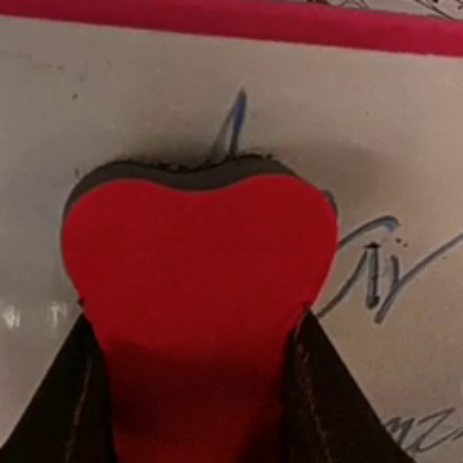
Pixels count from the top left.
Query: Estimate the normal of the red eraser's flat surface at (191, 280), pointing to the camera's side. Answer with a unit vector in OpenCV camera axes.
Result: (0.15, 0.29, -0.95)
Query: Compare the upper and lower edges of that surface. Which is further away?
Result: lower
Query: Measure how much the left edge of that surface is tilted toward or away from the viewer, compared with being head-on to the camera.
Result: toward by 5 degrees
